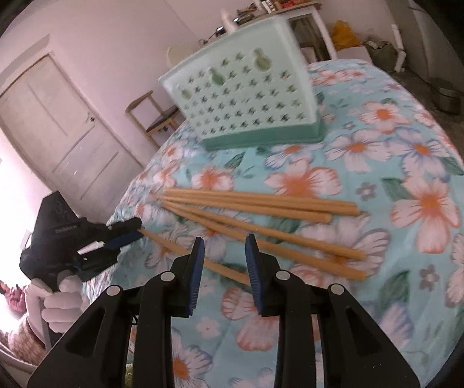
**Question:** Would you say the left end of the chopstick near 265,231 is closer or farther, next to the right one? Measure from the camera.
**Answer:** farther

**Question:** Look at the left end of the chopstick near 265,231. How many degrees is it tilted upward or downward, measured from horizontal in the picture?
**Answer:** 15° upward

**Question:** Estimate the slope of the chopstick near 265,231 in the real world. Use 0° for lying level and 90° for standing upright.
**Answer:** 1°

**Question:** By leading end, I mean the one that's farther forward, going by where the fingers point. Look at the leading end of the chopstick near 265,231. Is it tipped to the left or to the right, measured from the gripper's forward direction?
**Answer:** to the left

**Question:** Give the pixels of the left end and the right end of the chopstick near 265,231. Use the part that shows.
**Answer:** 163,201 and 366,256

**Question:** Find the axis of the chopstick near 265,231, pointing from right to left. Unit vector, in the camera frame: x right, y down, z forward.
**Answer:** x=-0.77, y=-0.12, z=0.63

